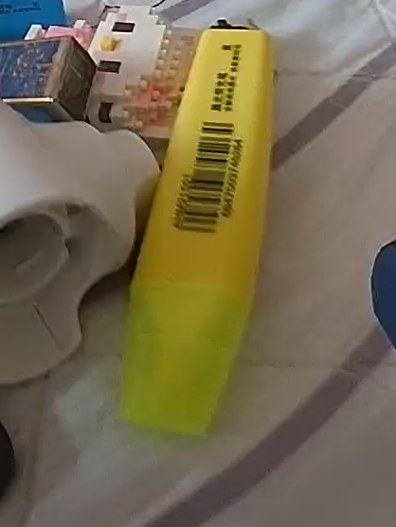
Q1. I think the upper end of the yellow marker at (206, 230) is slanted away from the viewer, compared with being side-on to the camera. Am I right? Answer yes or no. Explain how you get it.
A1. Ends: upper (237, 24); lower (165, 434)
Axis, lower to upper (right, down, forward): (0.16, -0.92, 0.36)
Result: yes

